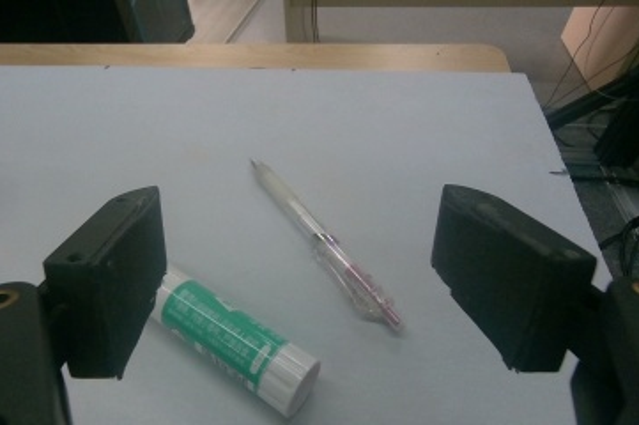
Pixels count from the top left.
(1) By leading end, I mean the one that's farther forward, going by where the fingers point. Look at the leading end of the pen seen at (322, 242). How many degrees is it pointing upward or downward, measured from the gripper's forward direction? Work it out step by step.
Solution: Ends: upper (252, 159); lower (396, 330)
Axis, lower to upper (right, down, forward): (-0.55, -0.62, 0.56)
Fingers: (-0.12, -0.29, 0.95)
Result: Up by 27 degrees
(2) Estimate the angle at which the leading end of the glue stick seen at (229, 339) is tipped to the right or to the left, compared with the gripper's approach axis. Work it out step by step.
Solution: Ends: left (153, 287); right (308, 393)
Axis, right to left (right, down, forward): (-0.86, -0.37, 0.35)
Fingers: (-0.12, -0.29, 0.95)
Result: Left by 56 degrees
